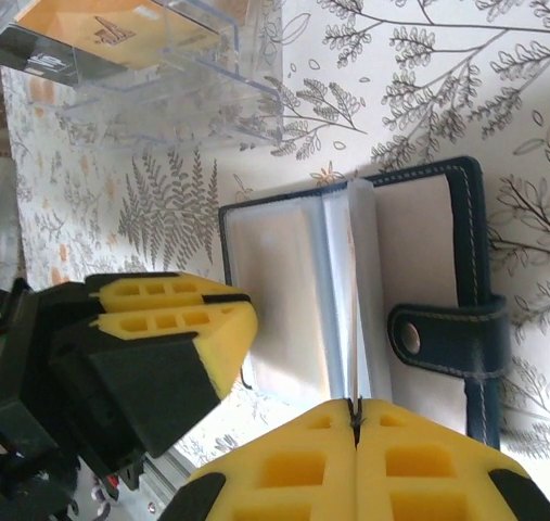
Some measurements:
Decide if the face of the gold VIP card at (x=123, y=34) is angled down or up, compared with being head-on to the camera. down
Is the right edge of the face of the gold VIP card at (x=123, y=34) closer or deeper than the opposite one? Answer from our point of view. closer
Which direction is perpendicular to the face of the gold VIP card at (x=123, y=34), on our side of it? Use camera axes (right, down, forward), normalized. (-0.14, 0.99, 0.07)
